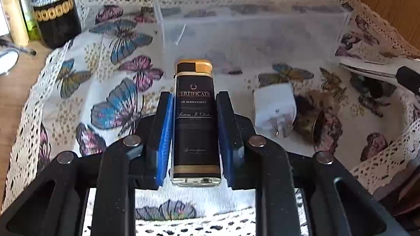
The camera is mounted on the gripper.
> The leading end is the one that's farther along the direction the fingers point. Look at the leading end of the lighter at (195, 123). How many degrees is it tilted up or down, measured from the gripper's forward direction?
Up by 23 deg.
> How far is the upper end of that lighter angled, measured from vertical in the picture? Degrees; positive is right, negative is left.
-2
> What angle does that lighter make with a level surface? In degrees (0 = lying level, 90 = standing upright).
4 deg.
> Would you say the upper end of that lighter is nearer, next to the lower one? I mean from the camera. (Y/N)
N
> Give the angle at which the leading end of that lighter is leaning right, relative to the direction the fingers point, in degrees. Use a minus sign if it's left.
-2
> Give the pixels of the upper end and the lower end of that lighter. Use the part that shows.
(192, 59) and (197, 187)
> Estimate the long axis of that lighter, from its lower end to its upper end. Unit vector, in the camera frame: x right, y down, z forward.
(-0.08, -0.84, 0.53)
